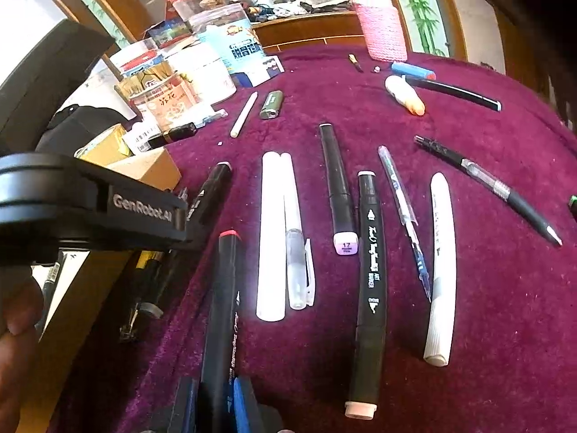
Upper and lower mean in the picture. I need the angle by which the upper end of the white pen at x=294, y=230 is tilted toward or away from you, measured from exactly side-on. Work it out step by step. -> Ends: upper x=285, y=152; lower x=298, y=309
Axis, lower to upper (right, down, forward): (-0.04, -0.67, 0.75)
Result: away by 50°
